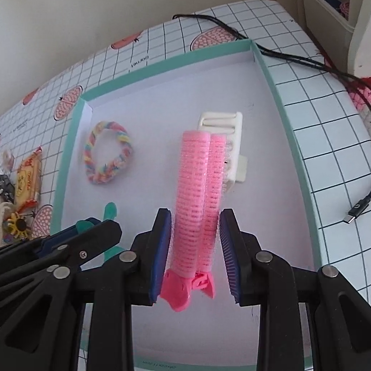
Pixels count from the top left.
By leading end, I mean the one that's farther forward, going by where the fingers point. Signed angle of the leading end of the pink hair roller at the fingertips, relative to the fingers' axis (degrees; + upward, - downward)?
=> 73
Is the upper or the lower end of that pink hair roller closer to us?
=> The upper end.
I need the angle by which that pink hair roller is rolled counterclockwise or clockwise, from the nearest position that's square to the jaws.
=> 7° clockwise.
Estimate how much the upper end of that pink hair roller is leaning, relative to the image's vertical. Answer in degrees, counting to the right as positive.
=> 7
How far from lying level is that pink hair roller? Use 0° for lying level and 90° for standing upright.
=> 21°.
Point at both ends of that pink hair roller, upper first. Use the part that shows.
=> [198, 130] and [177, 311]
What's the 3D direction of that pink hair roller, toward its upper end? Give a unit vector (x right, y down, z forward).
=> x=0.11, y=-0.99, z=-0.09
